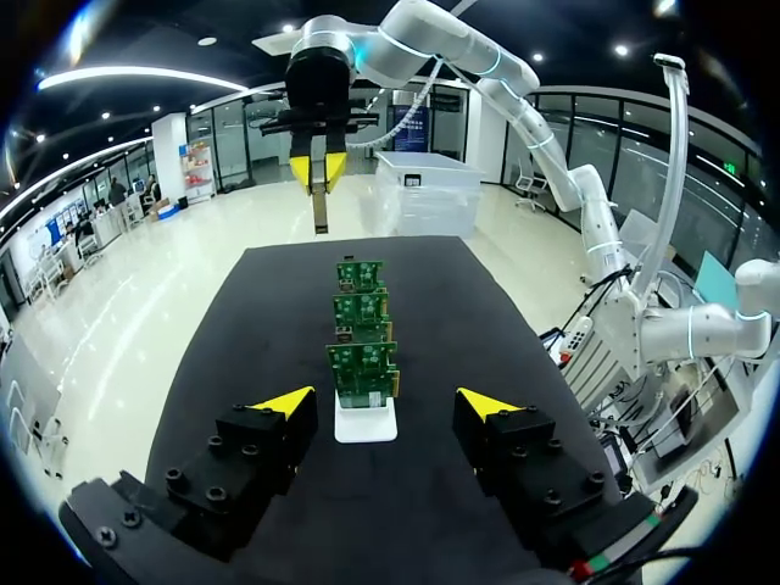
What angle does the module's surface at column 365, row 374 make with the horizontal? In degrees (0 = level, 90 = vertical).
89 deg

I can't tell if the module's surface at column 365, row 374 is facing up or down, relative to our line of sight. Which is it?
down

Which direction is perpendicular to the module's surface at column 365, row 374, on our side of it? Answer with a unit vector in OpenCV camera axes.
[0.12, 0.57, -0.81]

